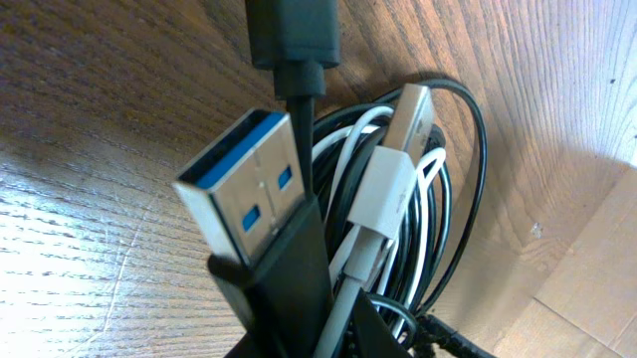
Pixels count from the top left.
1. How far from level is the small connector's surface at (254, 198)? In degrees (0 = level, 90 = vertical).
21°.
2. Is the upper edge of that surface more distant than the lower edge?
Nope.
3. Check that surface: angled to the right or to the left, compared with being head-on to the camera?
To the right.
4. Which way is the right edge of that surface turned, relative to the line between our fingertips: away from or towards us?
Away from us.
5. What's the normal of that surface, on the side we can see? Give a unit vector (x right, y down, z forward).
[0.81, 0.19, -0.55]
